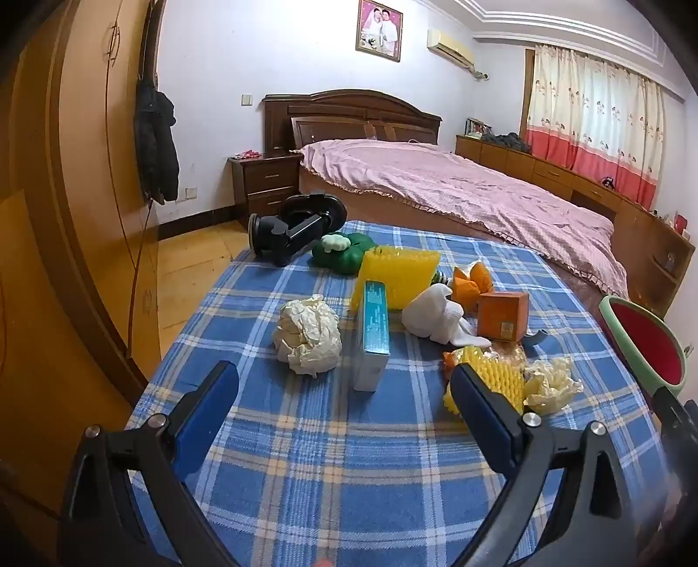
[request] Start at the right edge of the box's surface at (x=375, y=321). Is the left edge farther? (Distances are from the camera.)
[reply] nope
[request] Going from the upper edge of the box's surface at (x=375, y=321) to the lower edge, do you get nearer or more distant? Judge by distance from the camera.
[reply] nearer
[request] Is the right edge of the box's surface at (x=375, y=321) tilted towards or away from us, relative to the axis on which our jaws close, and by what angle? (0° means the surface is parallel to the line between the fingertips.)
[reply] away by 5°
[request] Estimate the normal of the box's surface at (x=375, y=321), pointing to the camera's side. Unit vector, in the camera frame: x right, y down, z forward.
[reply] [0.12, -0.81, -0.58]
